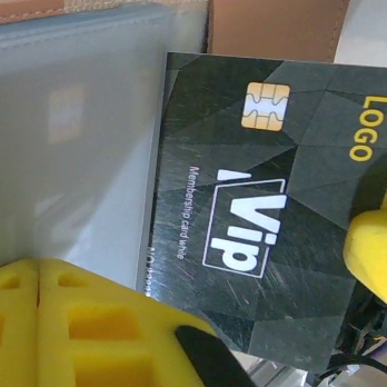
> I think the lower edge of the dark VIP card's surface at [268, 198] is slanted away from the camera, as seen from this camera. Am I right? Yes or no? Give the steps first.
Normal (right, down, forward): [-0.03, 0.43, -0.90]
Result: Yes
